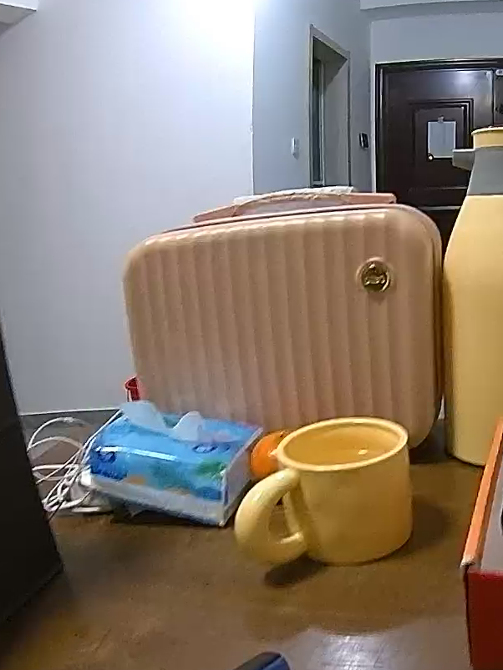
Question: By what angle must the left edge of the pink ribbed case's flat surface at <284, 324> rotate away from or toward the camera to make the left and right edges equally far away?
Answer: turn it toward the camera by 18 degrees

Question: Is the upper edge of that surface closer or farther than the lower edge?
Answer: closer

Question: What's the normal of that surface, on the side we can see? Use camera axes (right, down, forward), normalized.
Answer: [-0.35, 0.21, -0.91]

